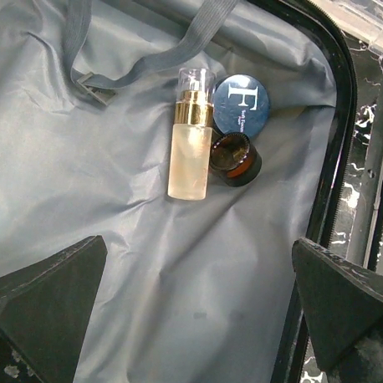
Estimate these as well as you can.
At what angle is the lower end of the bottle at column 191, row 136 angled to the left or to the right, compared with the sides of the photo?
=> to the left by 5 degrees
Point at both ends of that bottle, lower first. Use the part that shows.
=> column 185, row 199 and column 197, row 68
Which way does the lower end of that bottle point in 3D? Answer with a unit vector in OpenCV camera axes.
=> [-0.10, 0.98, 0.15]
